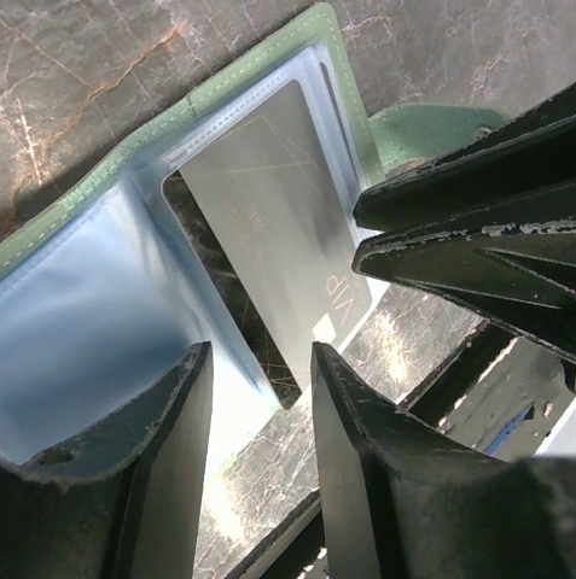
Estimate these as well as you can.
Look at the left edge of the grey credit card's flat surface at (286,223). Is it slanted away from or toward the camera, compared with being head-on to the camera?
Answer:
Toward.
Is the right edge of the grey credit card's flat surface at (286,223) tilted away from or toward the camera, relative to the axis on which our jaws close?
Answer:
Away.
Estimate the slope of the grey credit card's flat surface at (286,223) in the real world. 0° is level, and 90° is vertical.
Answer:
4 degrees.
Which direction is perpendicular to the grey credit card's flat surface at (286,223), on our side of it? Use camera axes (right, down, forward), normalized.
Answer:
[0.69, 0.16, -0.71]
